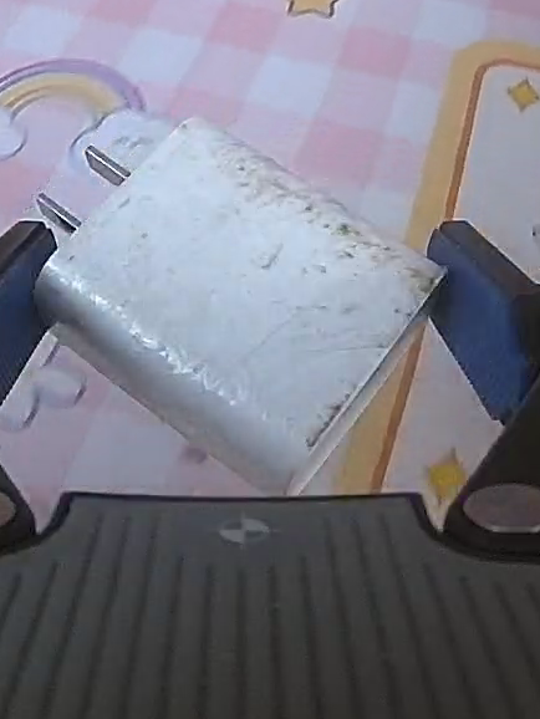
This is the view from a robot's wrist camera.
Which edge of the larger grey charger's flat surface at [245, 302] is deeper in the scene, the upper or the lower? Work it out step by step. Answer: Normal (right, down, forward): [0.02, -0.33, -0.94]
Result: upper
